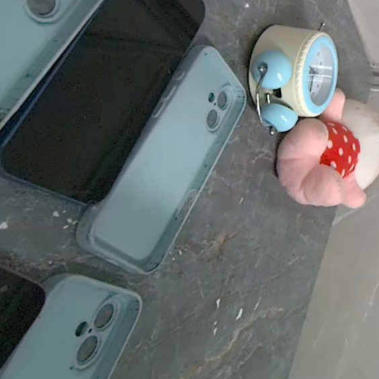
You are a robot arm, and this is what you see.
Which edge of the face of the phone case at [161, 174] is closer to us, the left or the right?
the left edge
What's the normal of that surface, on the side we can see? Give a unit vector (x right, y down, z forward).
[0.81, 0.16, -0.57]
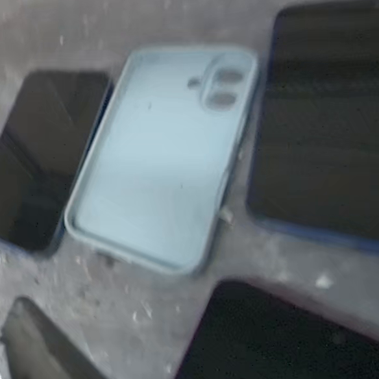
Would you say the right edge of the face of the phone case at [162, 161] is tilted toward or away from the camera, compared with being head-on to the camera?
toward the camera
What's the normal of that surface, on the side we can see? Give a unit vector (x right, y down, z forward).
[-0.16, -0.49, -0.86]
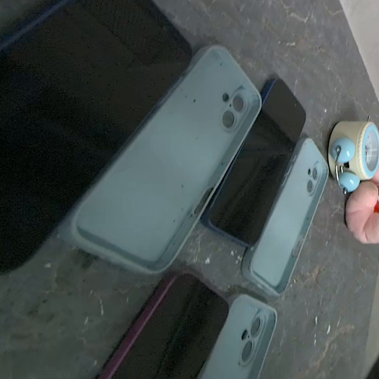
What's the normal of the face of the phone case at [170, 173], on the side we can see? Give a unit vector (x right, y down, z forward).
[0.73, 0.06, -0.68]
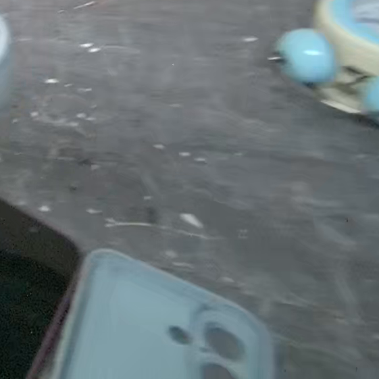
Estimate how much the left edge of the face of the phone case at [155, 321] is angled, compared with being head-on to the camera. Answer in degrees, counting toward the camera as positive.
9
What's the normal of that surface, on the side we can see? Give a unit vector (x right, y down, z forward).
[0.15, -0.61, -0.78]
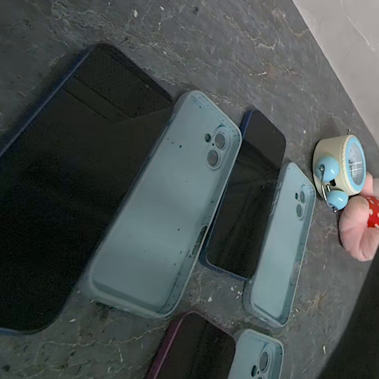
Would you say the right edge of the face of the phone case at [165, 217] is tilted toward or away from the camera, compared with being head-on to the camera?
away from the camera
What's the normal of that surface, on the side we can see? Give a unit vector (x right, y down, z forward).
[0.74, -0.08, -0.67]
